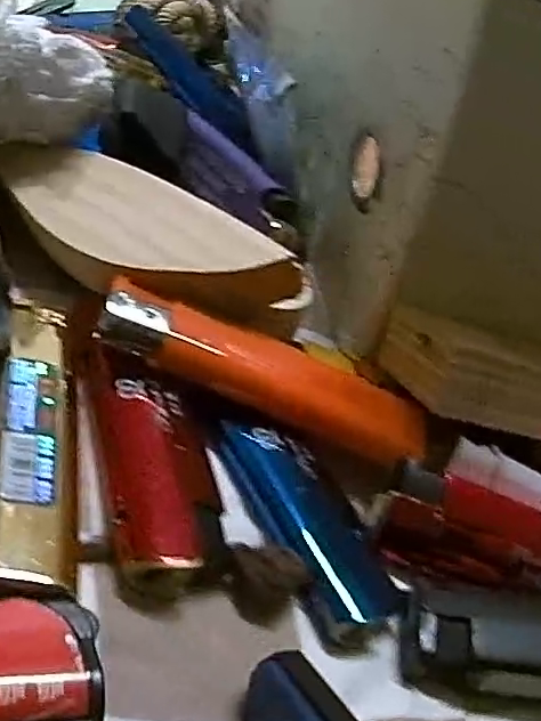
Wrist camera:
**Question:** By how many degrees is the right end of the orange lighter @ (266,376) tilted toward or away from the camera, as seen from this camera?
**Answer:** Away from the camera by 12 degrees

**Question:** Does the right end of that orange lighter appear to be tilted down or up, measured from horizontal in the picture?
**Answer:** Down

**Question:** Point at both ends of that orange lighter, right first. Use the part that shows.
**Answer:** (427,451) and (100,308)

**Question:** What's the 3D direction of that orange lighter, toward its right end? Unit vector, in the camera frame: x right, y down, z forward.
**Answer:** x=0.91, y=0.37, z=0.19

